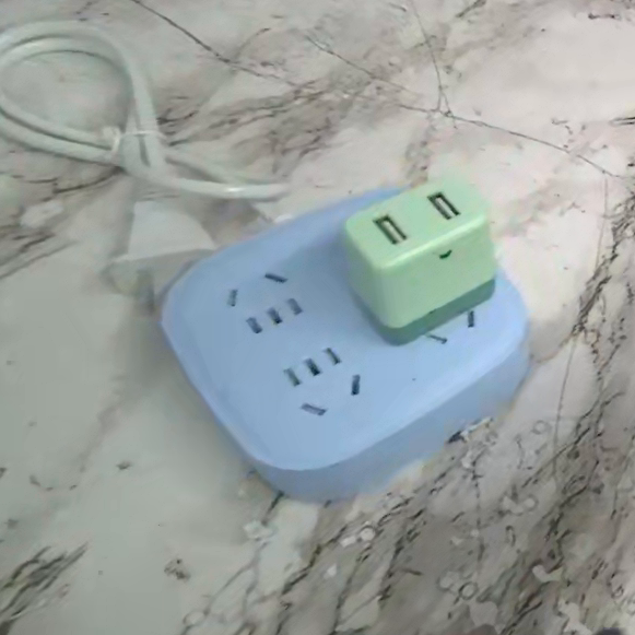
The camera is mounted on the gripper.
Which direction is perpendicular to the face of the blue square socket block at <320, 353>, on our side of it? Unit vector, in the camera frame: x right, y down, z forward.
[-0.22, -0.55, -0.81]
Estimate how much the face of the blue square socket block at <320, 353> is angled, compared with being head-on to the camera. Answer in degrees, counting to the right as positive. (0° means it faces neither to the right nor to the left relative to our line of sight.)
-15
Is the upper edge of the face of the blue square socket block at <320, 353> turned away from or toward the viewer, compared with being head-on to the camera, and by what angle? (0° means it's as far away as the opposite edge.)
32° away.
